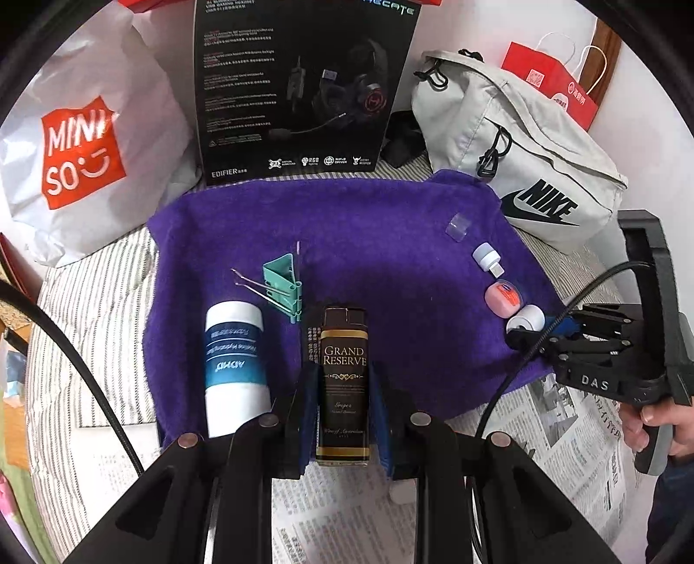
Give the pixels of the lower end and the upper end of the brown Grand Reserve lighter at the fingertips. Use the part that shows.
x=344, y=465 and x=343, y=305
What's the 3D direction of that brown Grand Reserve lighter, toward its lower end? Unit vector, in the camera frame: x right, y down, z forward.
x=0.02, y=0.84, z=-0.54
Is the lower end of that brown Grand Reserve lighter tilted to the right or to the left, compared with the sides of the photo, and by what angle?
Right by 1°
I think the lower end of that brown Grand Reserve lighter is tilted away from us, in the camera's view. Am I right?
Nope
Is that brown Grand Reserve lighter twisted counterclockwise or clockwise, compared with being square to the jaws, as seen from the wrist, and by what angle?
CCW by 1°
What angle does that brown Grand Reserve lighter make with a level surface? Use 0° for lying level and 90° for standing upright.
2°
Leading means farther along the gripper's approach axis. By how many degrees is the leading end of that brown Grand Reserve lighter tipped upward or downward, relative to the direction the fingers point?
Up by 46°
